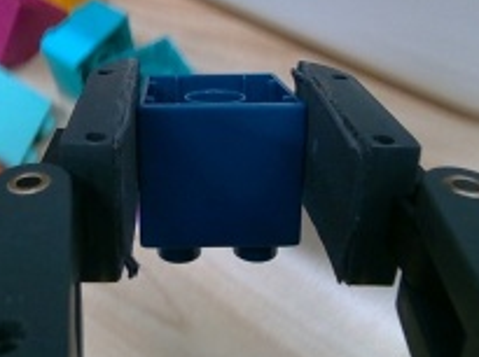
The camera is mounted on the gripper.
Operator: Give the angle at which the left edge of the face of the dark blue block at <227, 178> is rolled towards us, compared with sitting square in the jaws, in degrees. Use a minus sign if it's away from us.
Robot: -1
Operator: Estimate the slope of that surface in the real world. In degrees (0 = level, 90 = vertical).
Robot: 49°
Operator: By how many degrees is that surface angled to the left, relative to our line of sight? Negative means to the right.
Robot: -5
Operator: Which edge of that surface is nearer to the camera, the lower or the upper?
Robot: upper
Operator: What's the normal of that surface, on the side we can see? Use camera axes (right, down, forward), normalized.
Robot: (0.11, 0.37, -0.92)
